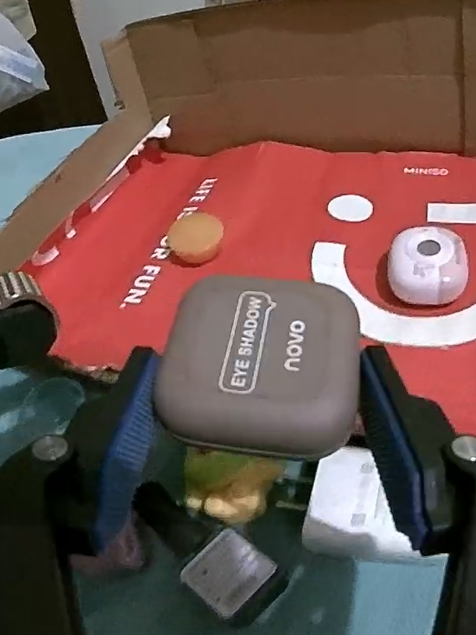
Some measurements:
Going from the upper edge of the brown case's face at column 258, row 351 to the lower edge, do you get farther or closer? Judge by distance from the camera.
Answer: closer
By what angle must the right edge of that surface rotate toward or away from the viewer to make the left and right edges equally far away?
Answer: turn it away from the viewer by 2°
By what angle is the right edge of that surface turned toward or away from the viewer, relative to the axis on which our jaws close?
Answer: toward by 2°
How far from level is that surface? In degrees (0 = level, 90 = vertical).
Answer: 11°
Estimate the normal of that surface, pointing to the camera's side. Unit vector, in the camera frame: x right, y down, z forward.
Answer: x=-0.07, y=-0.59, z=-0.81
